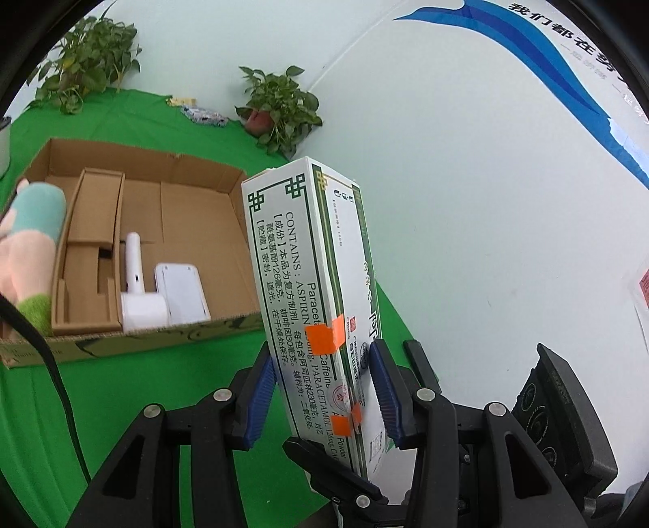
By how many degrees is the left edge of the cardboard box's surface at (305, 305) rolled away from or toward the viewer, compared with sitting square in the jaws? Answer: 26 deg away from the viewer
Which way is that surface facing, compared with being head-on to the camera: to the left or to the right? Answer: To the left
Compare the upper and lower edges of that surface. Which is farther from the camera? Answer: The lower edge
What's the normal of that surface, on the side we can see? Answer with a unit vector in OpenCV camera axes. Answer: [-0.43, 0.08, -0.90]
